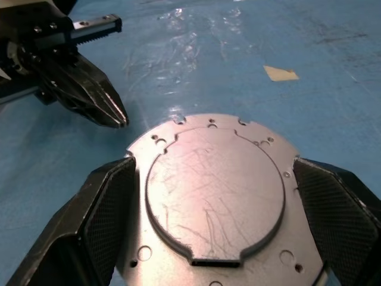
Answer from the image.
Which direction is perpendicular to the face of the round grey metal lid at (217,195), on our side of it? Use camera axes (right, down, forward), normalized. (-0.03, -0.66, -0.75)
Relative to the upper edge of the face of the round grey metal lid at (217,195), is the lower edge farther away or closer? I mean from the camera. Closer.
